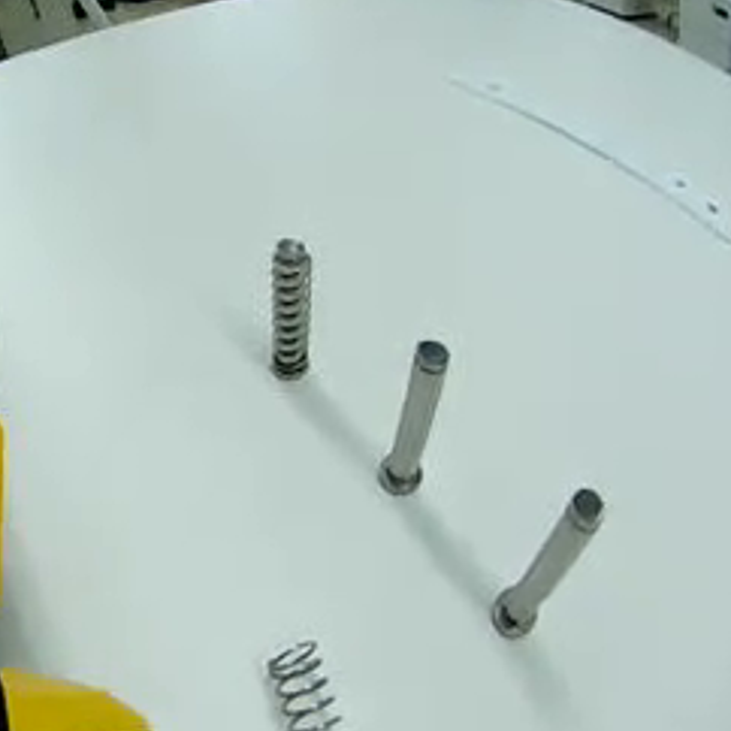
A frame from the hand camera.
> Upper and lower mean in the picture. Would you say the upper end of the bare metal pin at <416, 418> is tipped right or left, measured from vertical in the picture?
Right.
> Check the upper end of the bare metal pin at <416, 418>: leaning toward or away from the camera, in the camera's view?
Toward.
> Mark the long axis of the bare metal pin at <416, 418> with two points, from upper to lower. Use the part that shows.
<434, 341> and <393, 494>
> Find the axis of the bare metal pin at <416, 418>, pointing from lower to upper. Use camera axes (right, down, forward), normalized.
x=0.12, y=-0.73, z=-0.68
